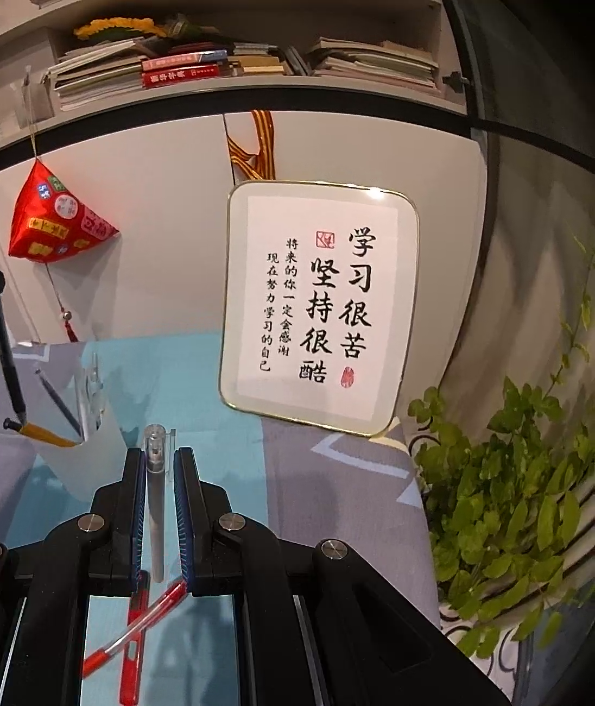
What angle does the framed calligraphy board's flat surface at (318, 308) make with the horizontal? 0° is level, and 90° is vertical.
65 deg.
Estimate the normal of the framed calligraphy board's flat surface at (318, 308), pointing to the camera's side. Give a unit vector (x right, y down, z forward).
(-0.12, 0.20, -0.97)
